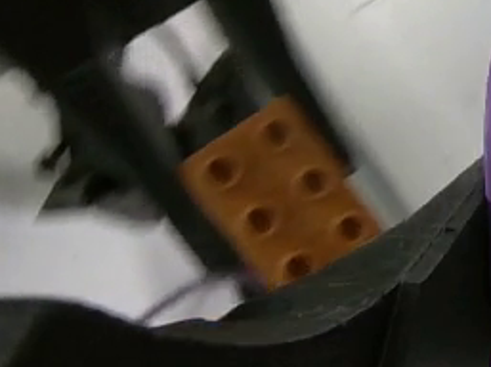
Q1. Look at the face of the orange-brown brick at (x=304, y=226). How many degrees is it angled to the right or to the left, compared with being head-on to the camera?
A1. To the right by 4°.

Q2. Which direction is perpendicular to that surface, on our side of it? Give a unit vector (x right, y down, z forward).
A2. x=-0.01, y=-0.01, z=-1.00

